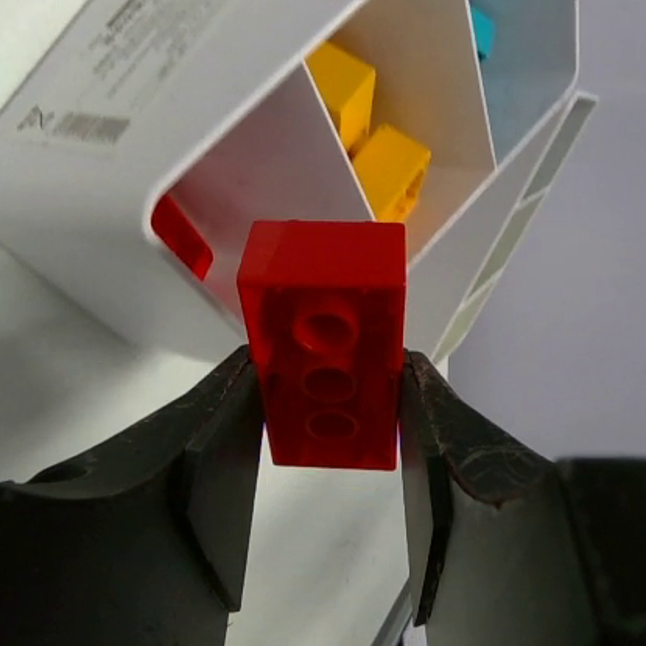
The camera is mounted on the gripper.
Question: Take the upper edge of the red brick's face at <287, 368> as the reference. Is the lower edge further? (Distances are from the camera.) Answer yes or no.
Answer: yes

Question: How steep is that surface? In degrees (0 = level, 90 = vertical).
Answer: 70 degrees

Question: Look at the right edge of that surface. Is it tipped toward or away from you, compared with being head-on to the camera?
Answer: toward

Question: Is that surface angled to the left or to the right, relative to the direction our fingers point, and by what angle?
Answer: left by 4 degrees

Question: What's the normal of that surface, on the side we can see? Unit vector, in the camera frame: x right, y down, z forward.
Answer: x=-0.11, y=0.69, z=-0.71

